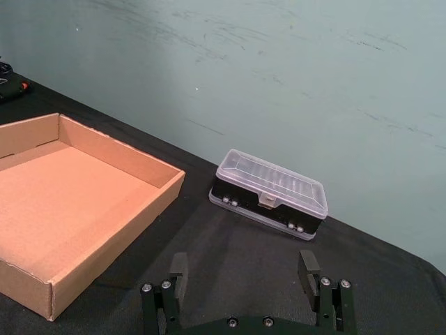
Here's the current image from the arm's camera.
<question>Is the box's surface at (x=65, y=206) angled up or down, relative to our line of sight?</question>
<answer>Up</answer>
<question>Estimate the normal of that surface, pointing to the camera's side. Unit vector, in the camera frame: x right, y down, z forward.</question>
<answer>(0.31, -0.84, -0.45)</answer>
